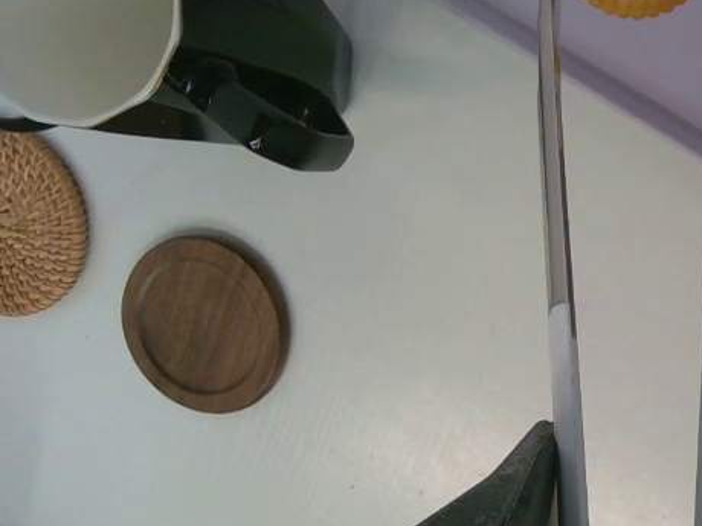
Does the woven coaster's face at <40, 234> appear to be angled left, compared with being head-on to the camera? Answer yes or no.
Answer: yes
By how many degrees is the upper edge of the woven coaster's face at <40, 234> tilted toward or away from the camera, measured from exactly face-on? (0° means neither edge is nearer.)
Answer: 5° toward the camera
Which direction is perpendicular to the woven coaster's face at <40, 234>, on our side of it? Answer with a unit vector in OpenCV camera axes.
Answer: [-0.53, 0.06, -0.85]
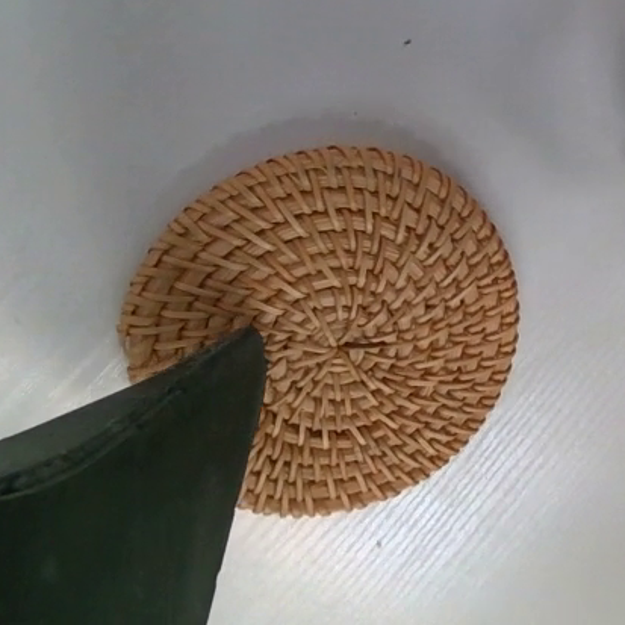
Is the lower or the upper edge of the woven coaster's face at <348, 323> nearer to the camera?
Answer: the upper edge
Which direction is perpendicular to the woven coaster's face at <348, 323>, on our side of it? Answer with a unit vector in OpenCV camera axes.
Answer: [0.20, 0.36, -0.91]
